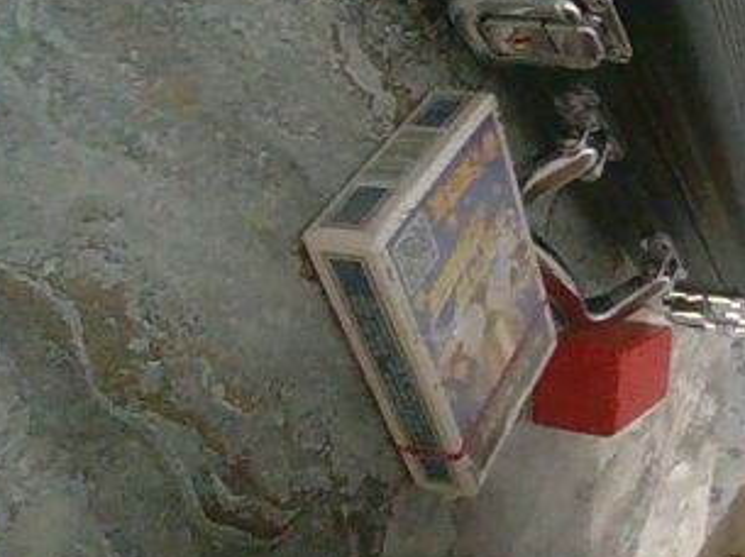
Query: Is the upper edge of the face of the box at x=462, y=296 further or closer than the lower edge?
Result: Closer.
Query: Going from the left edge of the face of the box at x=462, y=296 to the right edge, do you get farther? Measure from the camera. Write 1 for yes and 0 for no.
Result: 1
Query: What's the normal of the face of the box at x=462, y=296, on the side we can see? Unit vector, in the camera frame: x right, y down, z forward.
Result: x=0.82, y=0.12, z=-0.55
